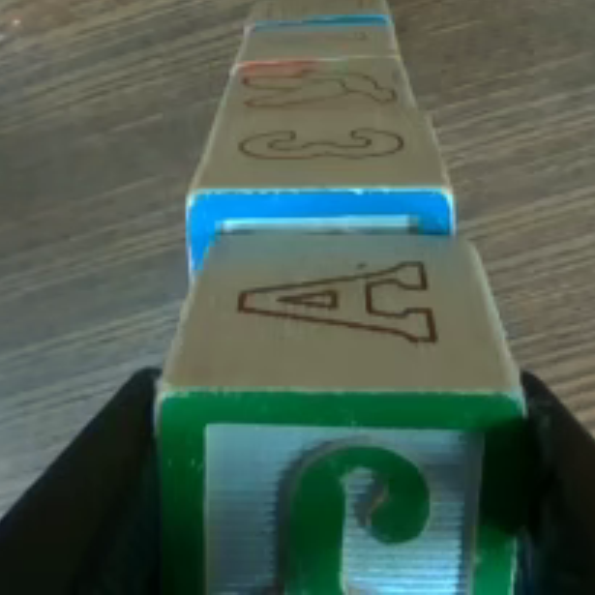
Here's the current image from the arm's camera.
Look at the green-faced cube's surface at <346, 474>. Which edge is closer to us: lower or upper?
upper
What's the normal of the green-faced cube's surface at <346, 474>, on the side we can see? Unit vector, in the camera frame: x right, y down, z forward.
x=-0.04, y=0.41, z=-0.91
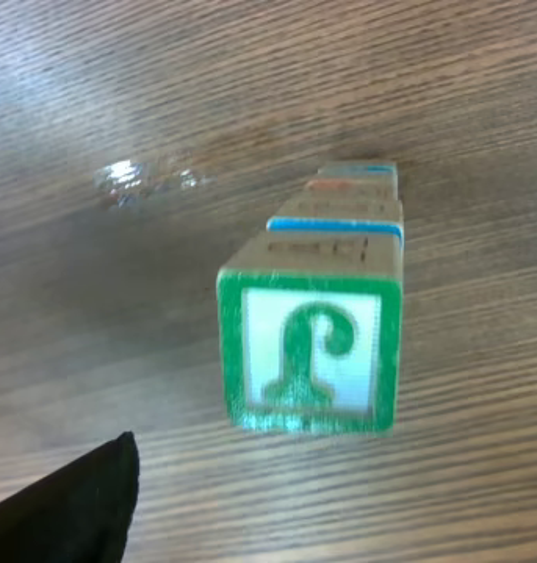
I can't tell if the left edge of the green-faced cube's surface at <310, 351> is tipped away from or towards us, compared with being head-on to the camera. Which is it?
away
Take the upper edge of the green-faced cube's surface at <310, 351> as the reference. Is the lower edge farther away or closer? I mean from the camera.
farther away
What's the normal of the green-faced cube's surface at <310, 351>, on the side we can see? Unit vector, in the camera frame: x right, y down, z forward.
x=-0.21, y=0.34, z=-0.92
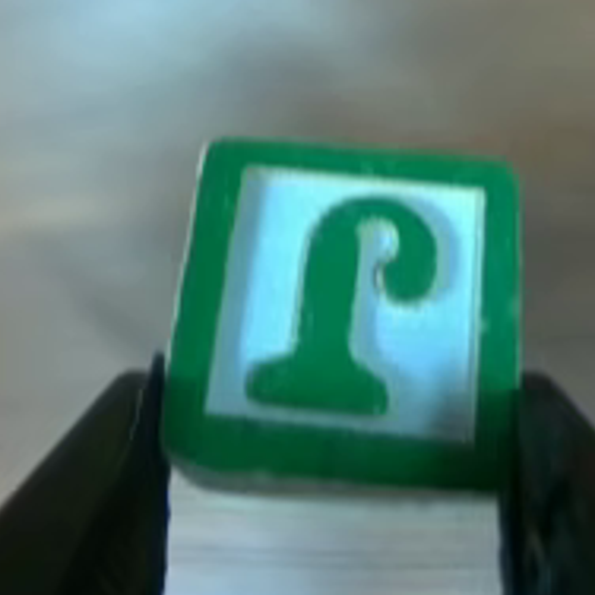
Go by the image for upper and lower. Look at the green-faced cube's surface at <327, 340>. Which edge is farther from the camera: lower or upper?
upper
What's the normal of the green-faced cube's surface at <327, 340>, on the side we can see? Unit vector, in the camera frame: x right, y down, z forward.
x=-0.05, y=-0.28, z=-0.96
